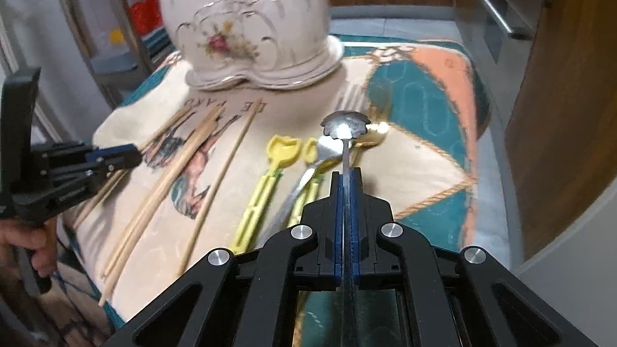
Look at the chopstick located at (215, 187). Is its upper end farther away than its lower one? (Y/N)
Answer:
Y
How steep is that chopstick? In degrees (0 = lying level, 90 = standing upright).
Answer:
1 deg
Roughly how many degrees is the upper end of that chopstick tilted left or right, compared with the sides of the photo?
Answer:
25 deg right
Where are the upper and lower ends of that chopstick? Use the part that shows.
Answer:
(262, 98) and (177, 278)
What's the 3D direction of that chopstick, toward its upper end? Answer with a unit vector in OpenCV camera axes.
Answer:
x=0.24, y=-0.82, z=0.53
